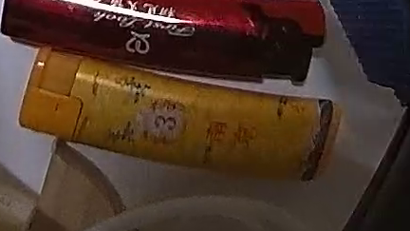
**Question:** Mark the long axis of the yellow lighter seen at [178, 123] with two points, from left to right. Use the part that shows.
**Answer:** [27, 82] and [333, 146]

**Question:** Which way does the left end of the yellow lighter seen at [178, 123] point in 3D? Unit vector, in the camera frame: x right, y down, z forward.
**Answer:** x=-0.97, y=-0.24, z=-0.10

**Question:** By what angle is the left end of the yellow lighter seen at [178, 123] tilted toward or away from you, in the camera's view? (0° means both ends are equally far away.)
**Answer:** toward by 4 deg

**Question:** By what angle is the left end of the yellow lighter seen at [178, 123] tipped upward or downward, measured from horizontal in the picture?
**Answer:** up by 12 deg

